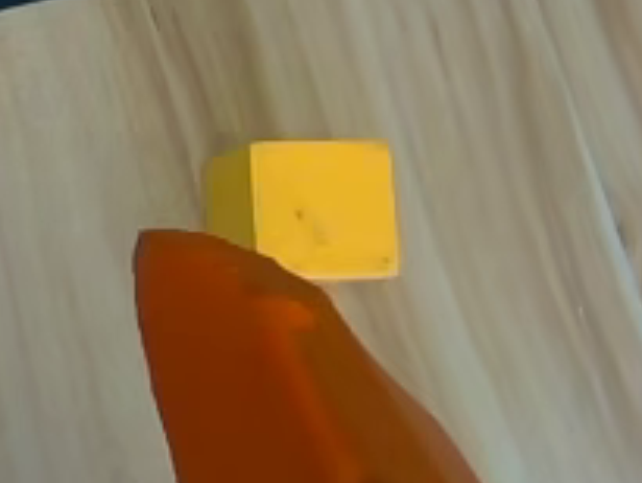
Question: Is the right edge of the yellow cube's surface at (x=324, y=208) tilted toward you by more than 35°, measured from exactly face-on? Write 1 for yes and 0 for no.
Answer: 0

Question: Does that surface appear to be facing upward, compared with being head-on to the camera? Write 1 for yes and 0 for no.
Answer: 1

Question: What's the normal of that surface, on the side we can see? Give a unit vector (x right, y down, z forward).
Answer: (0.41, -0.12, -0.90)

